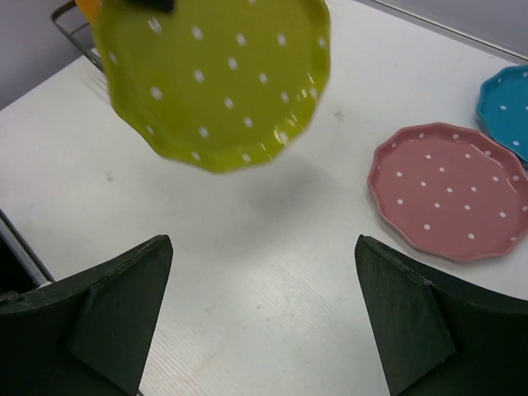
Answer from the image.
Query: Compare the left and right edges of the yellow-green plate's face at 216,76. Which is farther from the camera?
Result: Right.
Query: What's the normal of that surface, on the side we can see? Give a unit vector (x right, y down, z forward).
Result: [0.46, 0.39, -0.79]
